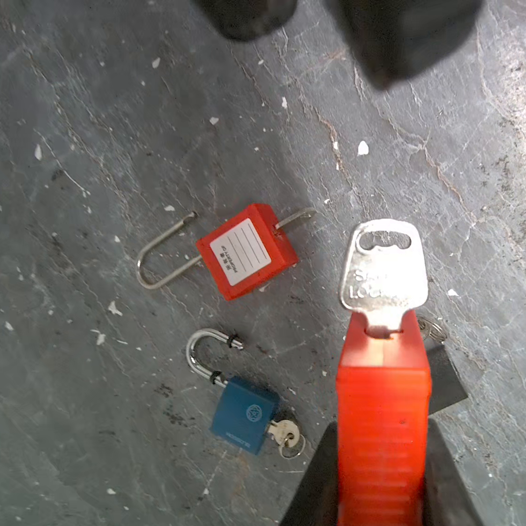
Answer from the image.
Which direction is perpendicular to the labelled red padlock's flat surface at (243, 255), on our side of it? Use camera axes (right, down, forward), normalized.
[-0.47, 0.12, -0.87]
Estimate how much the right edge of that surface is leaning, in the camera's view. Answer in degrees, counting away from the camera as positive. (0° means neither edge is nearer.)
-31
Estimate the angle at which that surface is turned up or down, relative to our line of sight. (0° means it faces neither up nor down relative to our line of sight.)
7° down
